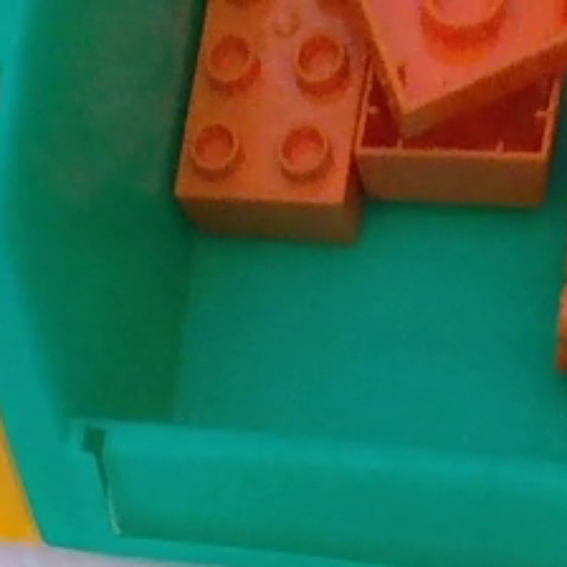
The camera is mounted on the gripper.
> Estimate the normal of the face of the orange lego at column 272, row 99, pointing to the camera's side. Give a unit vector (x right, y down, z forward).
[-0.15, -0.27, -0.95]
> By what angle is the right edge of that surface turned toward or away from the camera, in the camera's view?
10 degrees toward the camera
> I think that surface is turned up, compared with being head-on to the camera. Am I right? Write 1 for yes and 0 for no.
1
